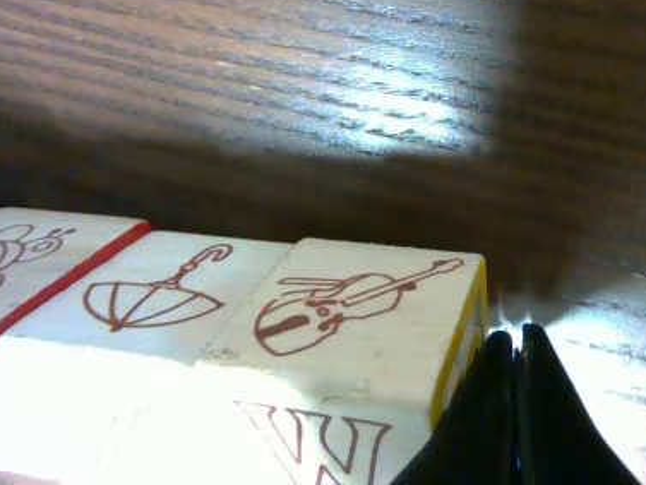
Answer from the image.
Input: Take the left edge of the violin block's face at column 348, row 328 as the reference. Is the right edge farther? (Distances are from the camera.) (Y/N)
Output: N
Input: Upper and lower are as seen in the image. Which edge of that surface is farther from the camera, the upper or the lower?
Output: Upper
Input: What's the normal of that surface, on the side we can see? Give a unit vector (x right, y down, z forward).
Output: (-0.17, -0.81, -0.56)
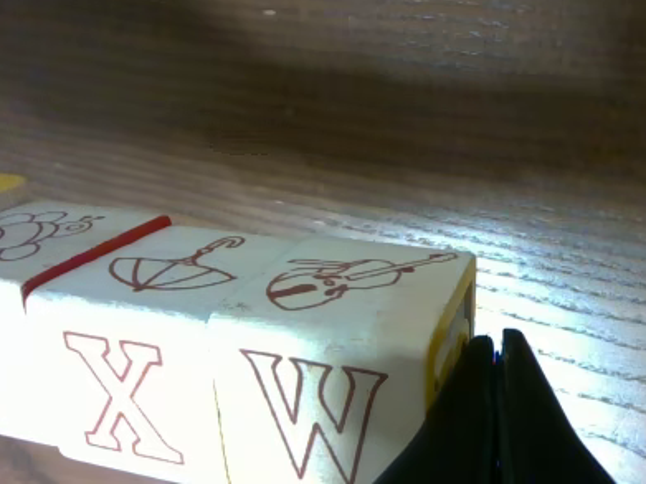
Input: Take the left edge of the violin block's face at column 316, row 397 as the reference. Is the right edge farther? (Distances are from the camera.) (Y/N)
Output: N
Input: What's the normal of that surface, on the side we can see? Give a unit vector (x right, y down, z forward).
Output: (-0.44, 0.35, -0.83)
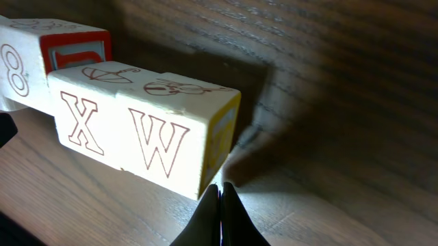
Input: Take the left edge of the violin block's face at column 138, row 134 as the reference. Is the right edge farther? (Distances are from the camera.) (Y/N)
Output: N
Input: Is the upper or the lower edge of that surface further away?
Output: Lower
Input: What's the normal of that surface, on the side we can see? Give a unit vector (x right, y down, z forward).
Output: (-0.35, 0.37, -0.86)
